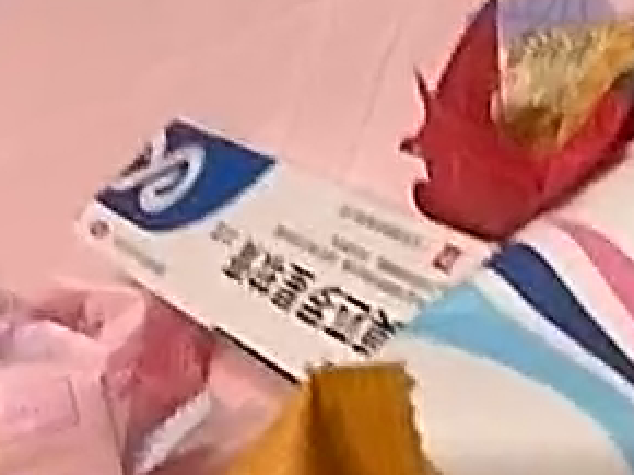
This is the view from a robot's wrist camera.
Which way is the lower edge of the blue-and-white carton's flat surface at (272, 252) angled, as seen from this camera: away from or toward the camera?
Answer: toward the camera
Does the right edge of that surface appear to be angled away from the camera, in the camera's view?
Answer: no
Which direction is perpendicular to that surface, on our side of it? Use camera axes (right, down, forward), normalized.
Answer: [-0.58, -0.60, -0.55]
